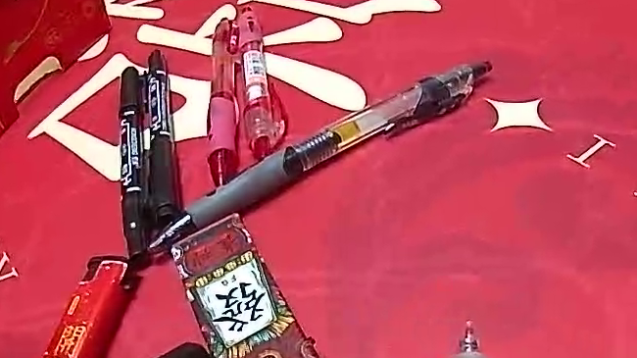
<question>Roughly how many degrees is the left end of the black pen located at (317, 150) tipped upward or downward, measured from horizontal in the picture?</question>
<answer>down by 27°</answer>
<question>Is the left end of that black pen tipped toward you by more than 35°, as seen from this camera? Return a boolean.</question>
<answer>false</answer>
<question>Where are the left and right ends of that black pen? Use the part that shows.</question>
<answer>(150, 248) and (494, 71)</answer>
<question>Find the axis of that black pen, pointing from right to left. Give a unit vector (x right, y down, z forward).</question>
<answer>x=-0.83, y=0.45, z=-0.32</answer>
